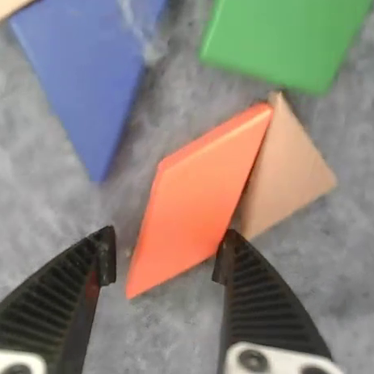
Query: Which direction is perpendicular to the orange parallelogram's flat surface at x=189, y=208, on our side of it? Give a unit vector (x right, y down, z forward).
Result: [0.19, 0.45, -0.87]
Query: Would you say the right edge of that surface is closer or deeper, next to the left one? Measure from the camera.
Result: Deeper.
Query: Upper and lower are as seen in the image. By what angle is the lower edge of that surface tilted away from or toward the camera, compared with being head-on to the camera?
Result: Away by 30°.
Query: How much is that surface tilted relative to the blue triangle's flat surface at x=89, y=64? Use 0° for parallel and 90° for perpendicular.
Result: 2°.
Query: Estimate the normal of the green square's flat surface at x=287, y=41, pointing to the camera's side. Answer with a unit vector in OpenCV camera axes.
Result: [0.17, 0.46, -0.87]
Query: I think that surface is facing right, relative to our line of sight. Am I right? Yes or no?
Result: Yes.
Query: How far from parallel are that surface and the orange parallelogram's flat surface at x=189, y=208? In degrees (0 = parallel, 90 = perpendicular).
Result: 1°.
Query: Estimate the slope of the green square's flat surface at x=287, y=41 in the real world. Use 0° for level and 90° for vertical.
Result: 1°.
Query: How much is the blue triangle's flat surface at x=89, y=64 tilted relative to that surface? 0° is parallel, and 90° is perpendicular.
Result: 1°.
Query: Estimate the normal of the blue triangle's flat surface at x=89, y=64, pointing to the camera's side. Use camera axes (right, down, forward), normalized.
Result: [0.17, 0.44, -0.88]
